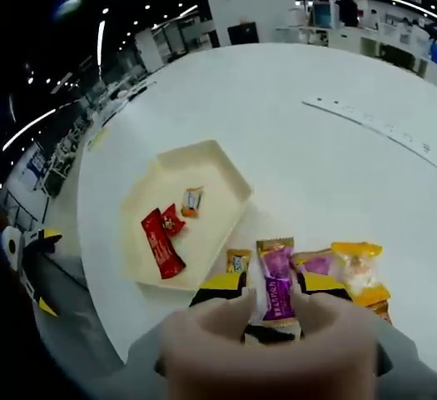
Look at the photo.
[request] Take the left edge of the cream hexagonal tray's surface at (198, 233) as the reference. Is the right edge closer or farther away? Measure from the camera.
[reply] Closer
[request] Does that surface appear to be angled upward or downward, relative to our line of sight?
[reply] Up
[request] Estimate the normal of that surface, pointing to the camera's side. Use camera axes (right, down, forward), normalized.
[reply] (-0.37, -0.49, -0.79)
